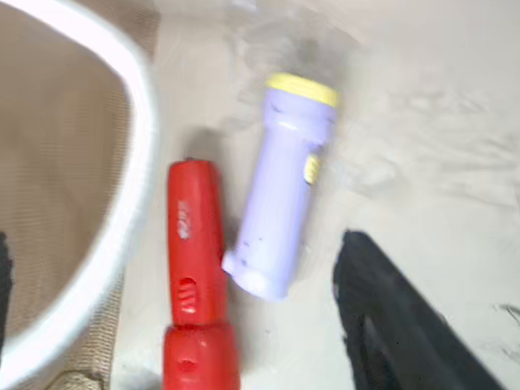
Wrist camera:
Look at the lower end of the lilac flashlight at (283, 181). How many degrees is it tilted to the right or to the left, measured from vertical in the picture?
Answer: To the left by 12 degrees.
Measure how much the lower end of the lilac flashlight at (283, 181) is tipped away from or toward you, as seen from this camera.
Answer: Away from me by 5 degrees.
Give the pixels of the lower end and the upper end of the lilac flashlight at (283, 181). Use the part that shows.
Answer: (258, 296) and (304, 78)
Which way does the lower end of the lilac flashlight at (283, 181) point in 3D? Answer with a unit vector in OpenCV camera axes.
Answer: x=-0.26, y=0.96, z=0.12
